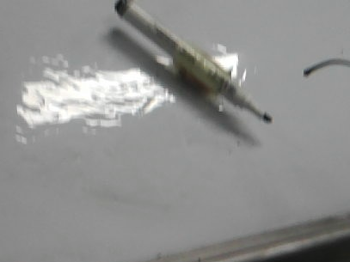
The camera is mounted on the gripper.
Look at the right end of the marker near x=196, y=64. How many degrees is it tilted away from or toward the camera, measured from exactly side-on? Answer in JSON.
{"direction": "toward", "degrees": 3}
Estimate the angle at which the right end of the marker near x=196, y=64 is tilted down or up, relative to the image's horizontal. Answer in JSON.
{"direction": "down", "degrees": 38}
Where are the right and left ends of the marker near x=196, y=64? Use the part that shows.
x=270, y=122 and x=117, y=1
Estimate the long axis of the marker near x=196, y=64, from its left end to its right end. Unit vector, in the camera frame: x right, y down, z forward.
x=0.80, y=0.60, z=0.00
